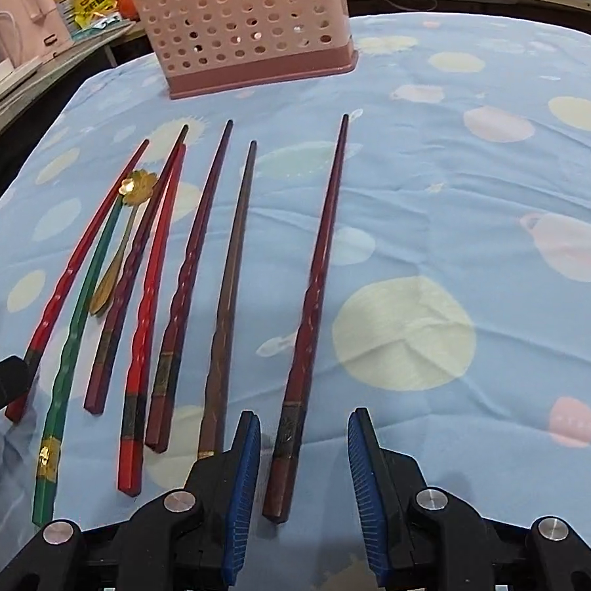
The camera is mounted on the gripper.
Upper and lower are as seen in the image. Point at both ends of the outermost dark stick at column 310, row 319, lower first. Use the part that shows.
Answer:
column 274, row 523 and column 345, row 114
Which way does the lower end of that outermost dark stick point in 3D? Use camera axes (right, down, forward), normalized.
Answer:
x=-0.17, y=0.79, z=-0.59
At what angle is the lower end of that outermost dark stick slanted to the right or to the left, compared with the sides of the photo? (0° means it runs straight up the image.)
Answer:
10 degrees to the left
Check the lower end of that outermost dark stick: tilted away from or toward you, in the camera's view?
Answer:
toward me
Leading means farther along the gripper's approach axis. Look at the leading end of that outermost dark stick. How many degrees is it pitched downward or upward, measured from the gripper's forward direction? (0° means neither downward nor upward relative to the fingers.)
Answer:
43 degrees upward
